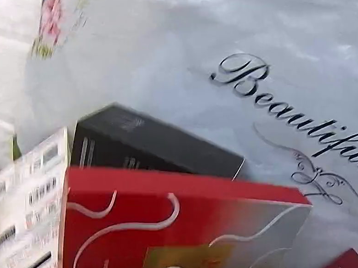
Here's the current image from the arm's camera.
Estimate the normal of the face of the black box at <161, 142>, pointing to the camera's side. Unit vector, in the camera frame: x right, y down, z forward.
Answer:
(0.27, -0.85, -0.46)
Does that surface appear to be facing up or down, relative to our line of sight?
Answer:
up
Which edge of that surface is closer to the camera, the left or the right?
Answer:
the left edge
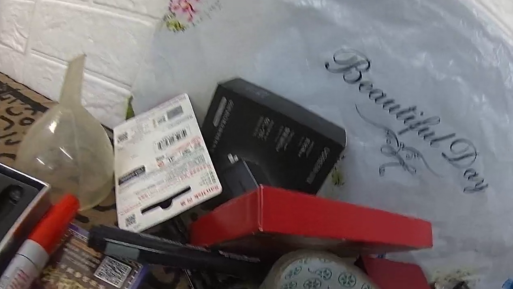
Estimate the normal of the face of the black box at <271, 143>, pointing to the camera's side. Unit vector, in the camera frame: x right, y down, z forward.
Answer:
(-0.21, 0.30, -0.93)
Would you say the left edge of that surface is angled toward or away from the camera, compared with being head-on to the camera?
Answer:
away from the camera
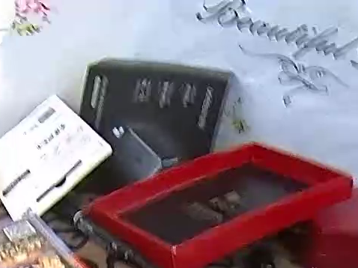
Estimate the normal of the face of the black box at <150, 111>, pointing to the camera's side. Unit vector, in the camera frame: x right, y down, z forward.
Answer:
(-0.11, 0.20, -0.97)
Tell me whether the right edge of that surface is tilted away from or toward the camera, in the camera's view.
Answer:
toward the camera
